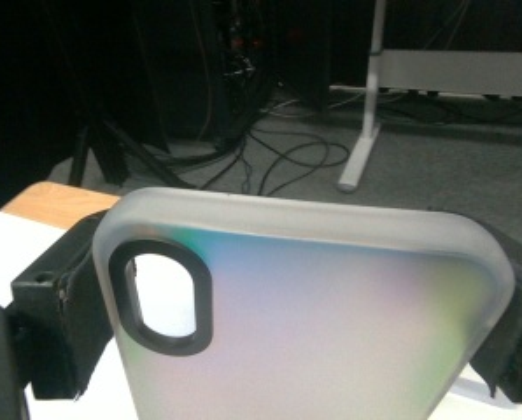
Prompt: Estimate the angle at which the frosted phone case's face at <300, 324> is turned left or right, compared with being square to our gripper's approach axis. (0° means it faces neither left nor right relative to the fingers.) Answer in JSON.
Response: {"direction": "left", "degrees": 7}

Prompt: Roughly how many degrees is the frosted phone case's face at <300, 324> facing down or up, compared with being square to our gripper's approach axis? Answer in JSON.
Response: {"direction": "down", "degrees": 11}

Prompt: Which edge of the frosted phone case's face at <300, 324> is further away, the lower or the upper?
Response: the lower edge

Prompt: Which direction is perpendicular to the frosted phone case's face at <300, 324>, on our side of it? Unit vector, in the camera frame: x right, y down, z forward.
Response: x=-0.05, y=0.48, z=-0.88

